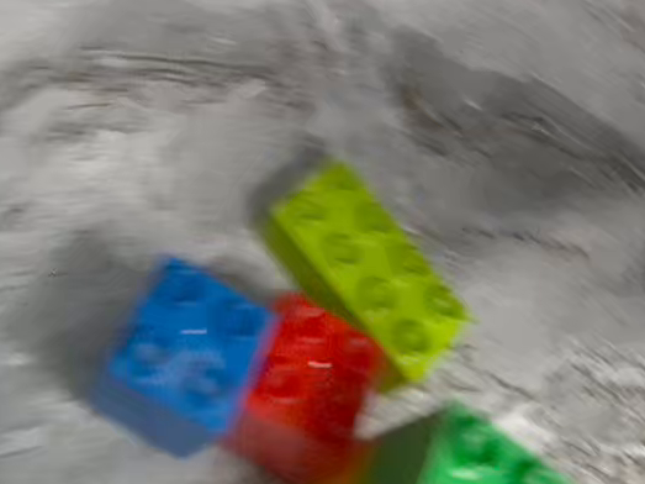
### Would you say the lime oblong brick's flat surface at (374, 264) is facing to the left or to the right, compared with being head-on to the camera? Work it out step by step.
Normal (right, down, forward): (0.36, -0.37, -0.86)
Result: right

